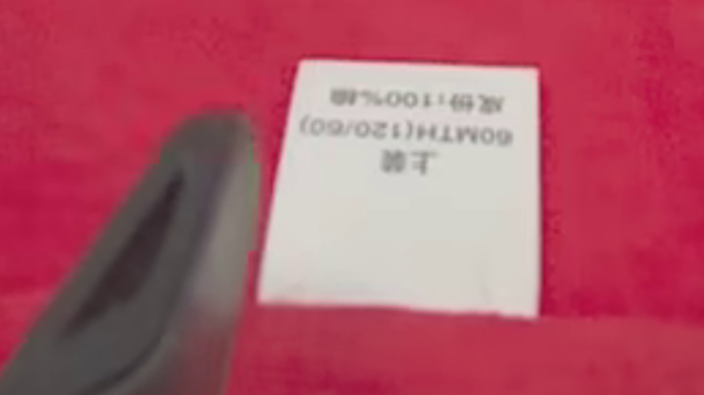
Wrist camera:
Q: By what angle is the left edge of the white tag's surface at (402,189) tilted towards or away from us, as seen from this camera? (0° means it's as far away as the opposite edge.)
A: 3° away from us.
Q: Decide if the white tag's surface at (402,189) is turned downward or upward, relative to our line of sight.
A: Upward.
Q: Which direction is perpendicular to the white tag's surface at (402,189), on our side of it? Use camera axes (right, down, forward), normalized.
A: (-0.07, -0.61, -0.79)
